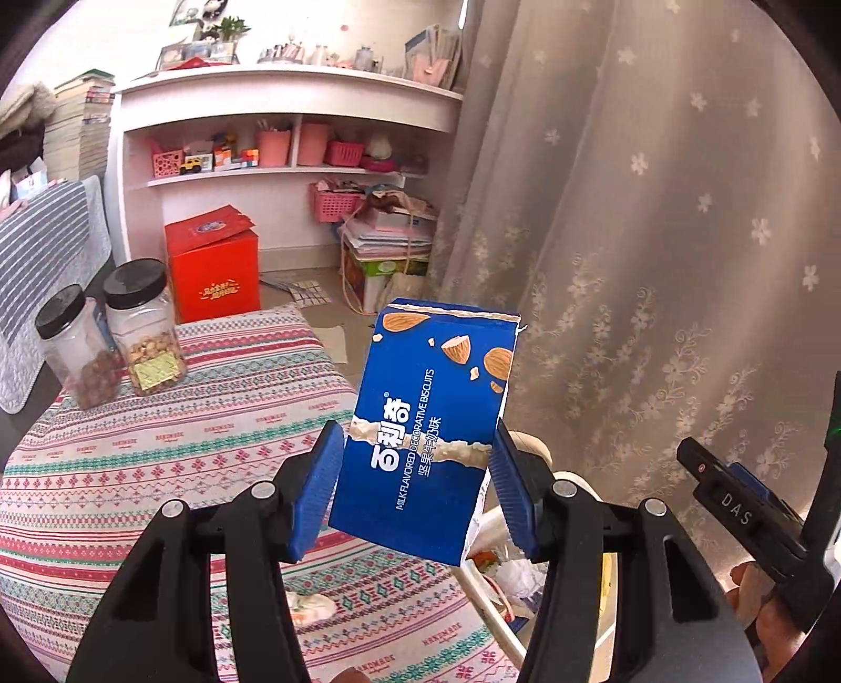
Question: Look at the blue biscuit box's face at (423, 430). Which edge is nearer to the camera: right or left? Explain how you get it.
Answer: Normal (right, down, forward): x=-0.20, y=-0.27, z=-0.94
Result: Right

